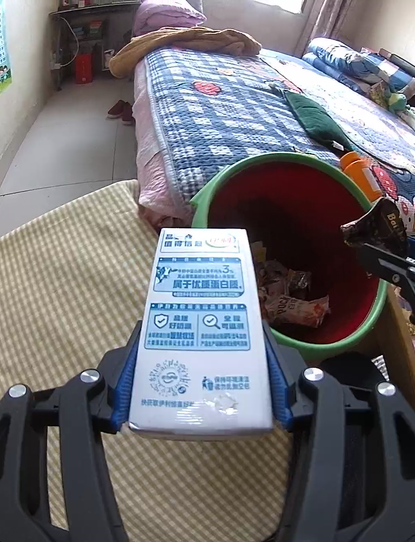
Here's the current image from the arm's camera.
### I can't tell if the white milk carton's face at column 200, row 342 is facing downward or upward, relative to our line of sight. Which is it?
upward

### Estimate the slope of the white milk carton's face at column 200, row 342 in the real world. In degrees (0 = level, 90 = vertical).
16°

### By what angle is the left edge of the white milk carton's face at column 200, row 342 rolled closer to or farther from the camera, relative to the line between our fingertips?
0°

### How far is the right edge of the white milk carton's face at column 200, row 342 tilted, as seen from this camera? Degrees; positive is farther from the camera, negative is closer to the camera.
0

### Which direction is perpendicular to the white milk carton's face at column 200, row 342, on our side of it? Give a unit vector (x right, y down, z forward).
(0.03, -0.67, -0.74)

